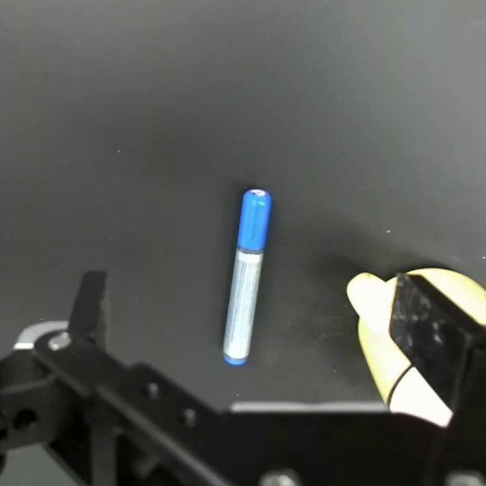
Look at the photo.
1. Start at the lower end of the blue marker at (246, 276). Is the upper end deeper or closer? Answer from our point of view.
Closer.
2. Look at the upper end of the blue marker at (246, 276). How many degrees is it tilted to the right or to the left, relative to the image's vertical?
8° right.
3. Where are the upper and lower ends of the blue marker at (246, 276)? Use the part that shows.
(258, 189) and (233, 364)
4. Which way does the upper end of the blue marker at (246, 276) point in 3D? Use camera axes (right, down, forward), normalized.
[0.12, -0.89, -0.45]
